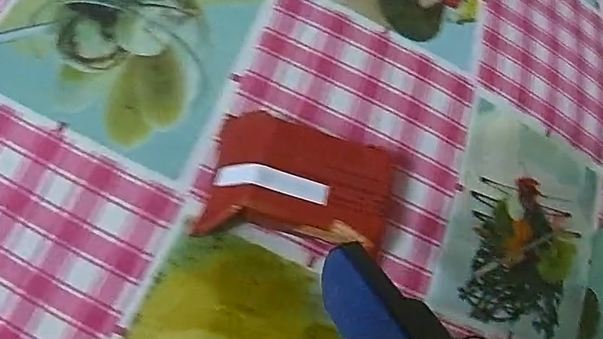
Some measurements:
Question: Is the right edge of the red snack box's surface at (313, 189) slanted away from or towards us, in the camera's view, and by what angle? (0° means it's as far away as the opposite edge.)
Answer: 21° away.

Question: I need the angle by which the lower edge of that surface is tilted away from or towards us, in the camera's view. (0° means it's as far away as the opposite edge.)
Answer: 16° towards.

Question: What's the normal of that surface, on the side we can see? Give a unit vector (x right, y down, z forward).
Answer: (0.32, -0.30, -0.90)

